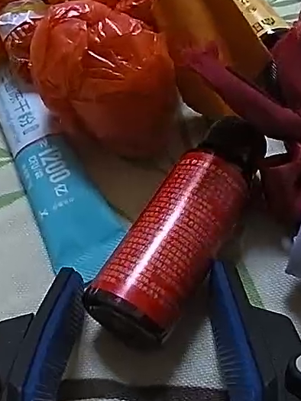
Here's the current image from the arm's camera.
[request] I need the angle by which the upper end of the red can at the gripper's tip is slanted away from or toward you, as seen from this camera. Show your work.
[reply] Ends: upper (247, 122); lower (114, 335)
Axis, lower to upper (right, down, forward): x=0.50, y=-0.73, z=0.47
Result: Away by 29 degrees
